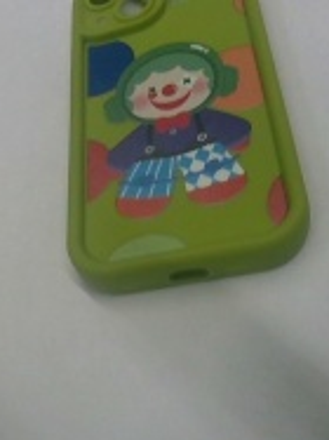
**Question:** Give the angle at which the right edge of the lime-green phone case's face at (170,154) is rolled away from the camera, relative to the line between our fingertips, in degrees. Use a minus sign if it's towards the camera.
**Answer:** -18

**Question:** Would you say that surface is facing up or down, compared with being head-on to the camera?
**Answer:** Up

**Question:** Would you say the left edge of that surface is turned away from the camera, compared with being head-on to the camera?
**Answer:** Yes

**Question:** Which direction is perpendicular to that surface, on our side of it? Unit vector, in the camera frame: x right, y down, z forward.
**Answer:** x=-0.23, y=-0.53, z=-0.81

